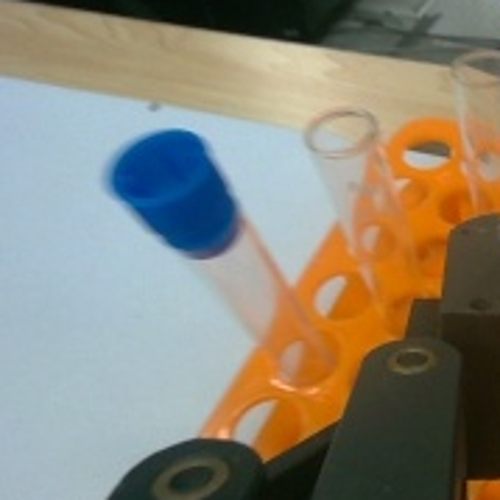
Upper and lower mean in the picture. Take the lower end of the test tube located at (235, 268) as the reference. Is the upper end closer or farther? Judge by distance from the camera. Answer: closer
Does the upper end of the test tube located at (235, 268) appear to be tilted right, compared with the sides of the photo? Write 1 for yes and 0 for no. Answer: 0
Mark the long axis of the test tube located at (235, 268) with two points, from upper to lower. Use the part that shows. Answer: (138, 140) and (323, 381)
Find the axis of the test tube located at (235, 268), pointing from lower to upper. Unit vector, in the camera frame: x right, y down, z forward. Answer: x=-0.35, y=-0.55, z=-0.76
